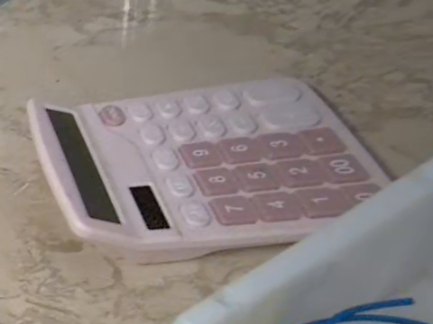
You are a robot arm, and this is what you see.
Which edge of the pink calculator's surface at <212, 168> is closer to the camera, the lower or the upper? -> lower
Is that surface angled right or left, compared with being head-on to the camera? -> right
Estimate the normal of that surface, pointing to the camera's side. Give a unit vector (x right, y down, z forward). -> (0.22, -0.73, -0.64)
